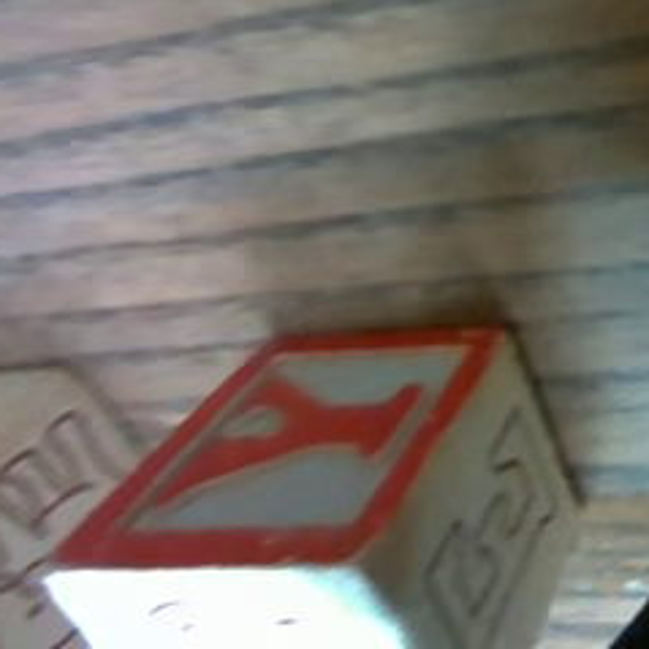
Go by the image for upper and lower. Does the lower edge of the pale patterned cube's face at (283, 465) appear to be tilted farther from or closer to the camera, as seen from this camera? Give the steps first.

Normal (right, down, forward): (-0.39, -0.78, -0.49)
Result: closer

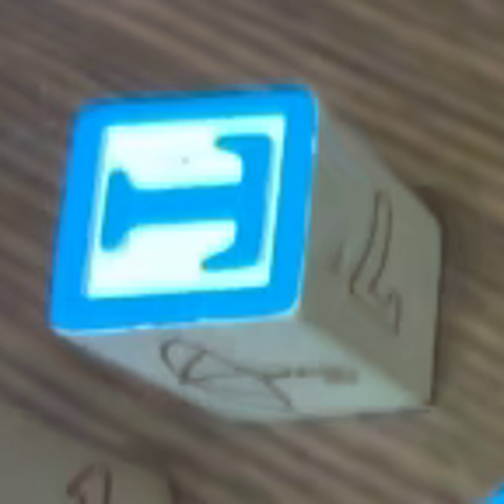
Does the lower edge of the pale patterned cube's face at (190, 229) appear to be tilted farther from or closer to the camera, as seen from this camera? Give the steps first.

Normal (right, down, forward): (-0.53, -0.43, -0.73)
Result: closer

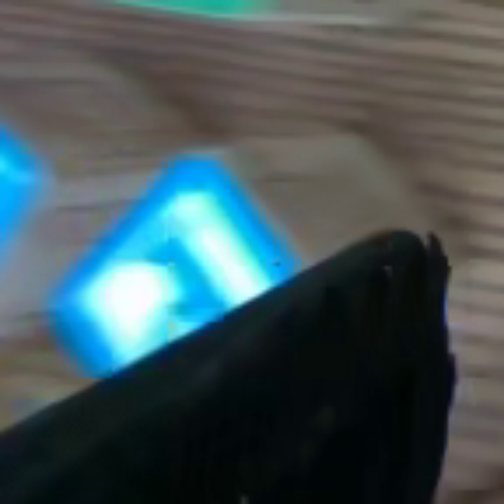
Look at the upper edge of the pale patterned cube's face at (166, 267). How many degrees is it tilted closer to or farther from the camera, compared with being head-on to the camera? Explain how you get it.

Normal (right, down, forward): (-0.69, 0.09, -0.72)
Result: closer by 8 degrees

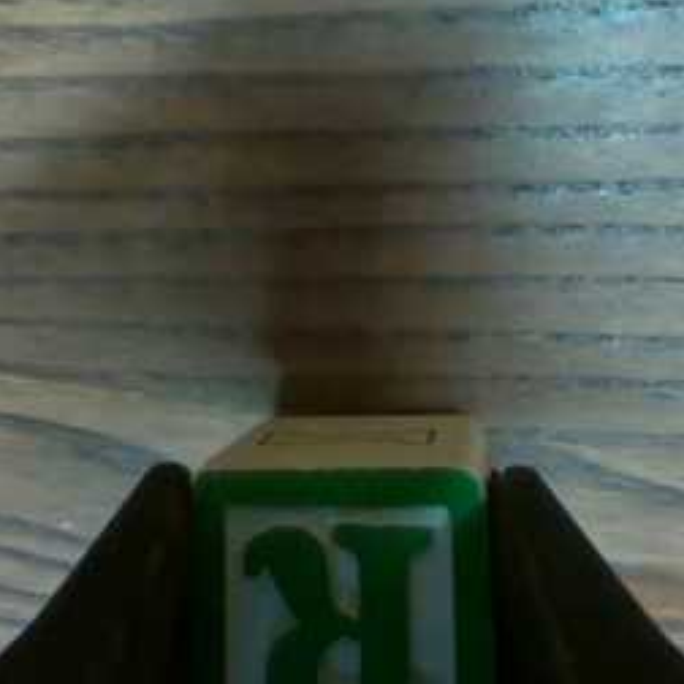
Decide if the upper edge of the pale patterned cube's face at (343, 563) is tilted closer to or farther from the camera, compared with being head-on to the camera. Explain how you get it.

Normal (right, down, forward): (-0.11, 0.12, -0.99)
Result: closer

